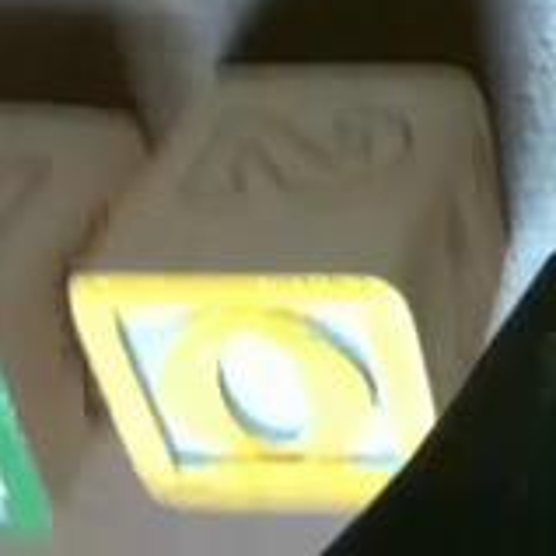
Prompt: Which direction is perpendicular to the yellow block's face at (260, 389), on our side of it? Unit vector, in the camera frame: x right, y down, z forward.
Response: (-0.29, 0.67, -0.68)

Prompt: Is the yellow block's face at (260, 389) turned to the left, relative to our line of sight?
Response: yes

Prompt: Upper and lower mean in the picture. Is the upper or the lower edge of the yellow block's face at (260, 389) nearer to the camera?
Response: upper

